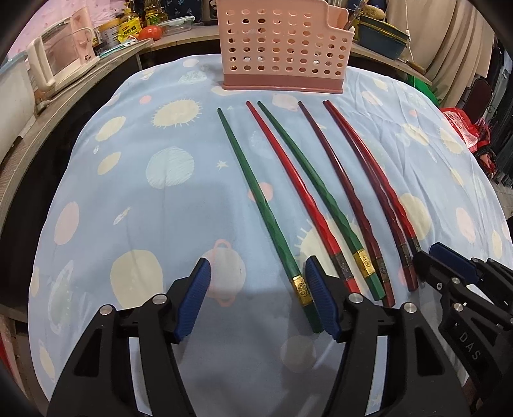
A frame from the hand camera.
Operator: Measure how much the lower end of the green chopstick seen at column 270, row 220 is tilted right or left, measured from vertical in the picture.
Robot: Right by 25 degrees.
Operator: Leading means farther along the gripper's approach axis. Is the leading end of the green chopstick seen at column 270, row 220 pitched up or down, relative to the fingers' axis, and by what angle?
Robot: Up by 44 degrees.
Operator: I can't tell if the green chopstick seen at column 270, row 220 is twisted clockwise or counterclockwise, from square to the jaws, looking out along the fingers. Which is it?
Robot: Counterclockwise.
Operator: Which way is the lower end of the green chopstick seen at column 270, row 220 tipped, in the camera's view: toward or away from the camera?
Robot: Toward the camera.
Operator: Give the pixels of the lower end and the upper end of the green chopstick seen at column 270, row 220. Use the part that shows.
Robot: column 320, row 332 and column 218, row 108
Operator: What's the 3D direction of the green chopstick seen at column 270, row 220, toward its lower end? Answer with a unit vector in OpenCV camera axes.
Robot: x=0.35, y=0.81, z=-0.47
